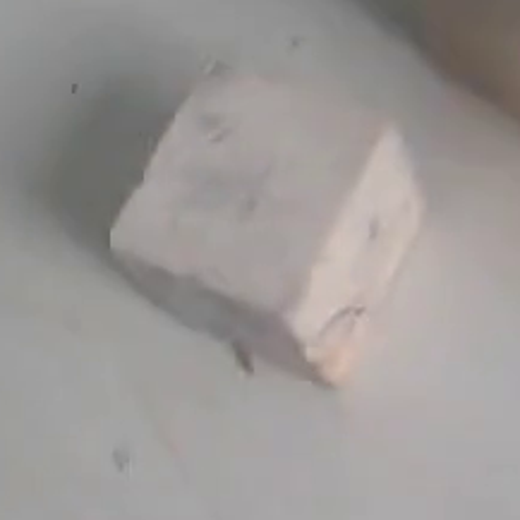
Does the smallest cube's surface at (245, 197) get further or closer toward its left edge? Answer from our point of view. further
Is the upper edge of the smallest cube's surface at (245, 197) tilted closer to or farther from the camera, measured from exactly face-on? farther from the camera
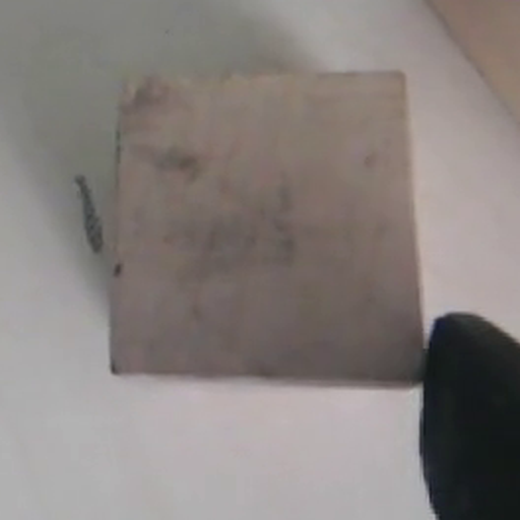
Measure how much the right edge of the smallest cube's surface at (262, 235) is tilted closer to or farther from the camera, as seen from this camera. 2° closer to the camera
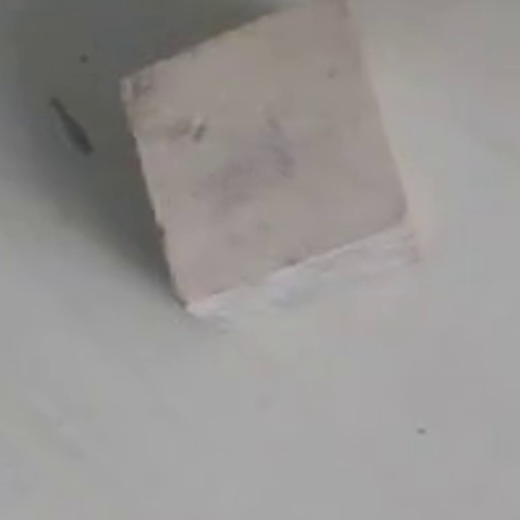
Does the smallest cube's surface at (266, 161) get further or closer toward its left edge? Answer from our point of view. further
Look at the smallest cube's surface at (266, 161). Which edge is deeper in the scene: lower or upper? the upper edge
